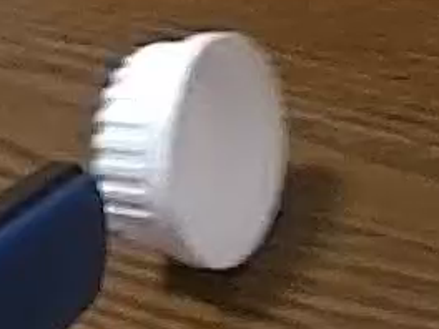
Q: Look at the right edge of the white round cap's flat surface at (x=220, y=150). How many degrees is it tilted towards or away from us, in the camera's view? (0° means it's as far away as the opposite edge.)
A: away from us by 57°
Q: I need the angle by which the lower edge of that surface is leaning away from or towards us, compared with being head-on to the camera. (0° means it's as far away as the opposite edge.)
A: away from us by 7°
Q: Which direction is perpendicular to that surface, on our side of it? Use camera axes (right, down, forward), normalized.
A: x=0.84, y=0.07, z=-0.54
